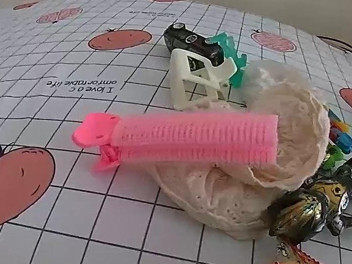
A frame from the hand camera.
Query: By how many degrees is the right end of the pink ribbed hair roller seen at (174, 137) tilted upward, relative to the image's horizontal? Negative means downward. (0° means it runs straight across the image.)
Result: 0
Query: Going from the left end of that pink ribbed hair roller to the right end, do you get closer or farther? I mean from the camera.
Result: Closer
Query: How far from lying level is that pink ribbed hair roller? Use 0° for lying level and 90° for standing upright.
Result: 16°
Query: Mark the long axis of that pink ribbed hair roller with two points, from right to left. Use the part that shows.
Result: (277, 143) and (71, 143)
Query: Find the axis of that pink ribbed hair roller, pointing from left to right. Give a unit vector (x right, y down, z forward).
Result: [0.95, 0.01, -0.30]
